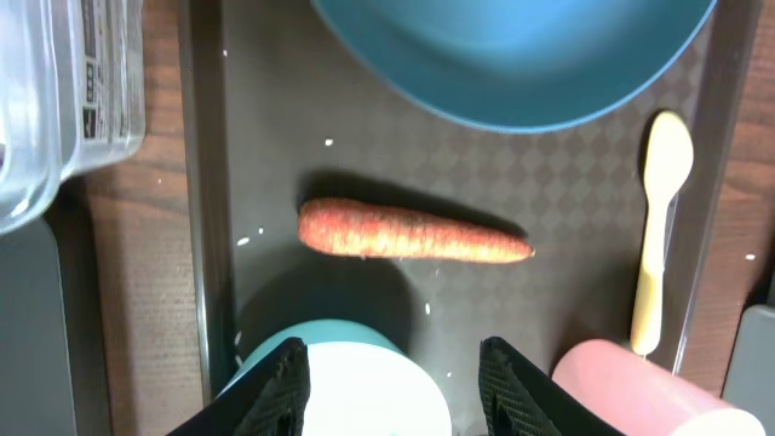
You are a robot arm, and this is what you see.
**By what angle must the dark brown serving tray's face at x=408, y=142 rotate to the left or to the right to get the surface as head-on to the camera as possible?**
turn it 15 degrees left

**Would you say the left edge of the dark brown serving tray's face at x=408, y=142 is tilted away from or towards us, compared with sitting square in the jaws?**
towards

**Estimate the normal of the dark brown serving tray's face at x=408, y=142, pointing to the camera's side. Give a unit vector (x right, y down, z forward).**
[0.22, 0.22, -0.95]

